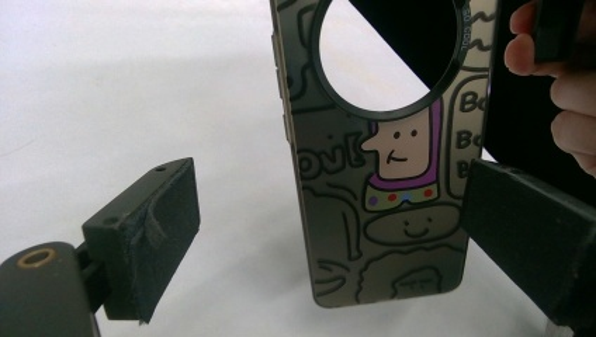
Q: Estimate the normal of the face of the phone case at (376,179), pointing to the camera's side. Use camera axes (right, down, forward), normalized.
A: [0.03, 0.41, -0.91]
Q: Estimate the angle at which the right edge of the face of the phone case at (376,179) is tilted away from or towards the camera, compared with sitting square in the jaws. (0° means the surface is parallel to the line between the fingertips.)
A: away by 2°
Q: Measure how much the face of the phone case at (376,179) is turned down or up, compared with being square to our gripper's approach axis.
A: down by 7°
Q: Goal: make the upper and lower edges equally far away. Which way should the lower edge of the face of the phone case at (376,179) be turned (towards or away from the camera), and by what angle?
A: turn it towards the camera by 27°
